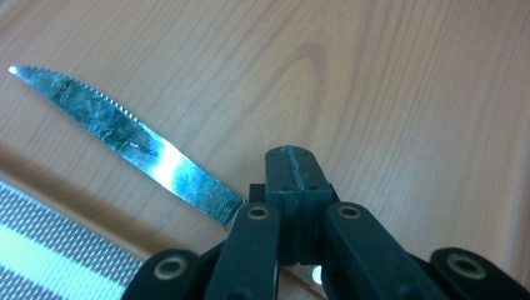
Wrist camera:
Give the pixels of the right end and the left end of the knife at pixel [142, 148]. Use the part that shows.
[234, 214] and [20, 58]

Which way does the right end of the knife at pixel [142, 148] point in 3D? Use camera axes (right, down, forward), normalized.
(0.82, 0.57, -0.06)

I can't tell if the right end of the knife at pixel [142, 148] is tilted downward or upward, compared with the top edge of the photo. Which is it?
downward

